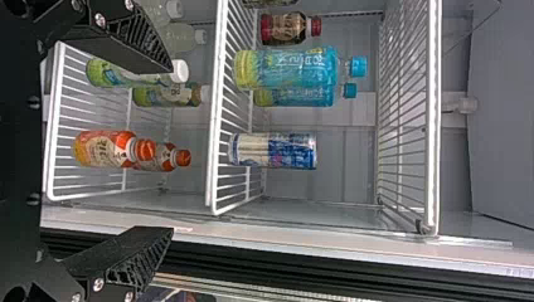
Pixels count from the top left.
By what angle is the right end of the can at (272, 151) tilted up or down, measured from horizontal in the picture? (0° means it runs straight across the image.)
Down by 1 degree
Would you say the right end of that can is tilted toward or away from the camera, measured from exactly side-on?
Toward
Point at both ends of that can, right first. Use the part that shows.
(317, 151) and (228, 150)
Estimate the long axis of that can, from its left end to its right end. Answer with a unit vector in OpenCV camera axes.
[0.98, 0.01, -0.17]
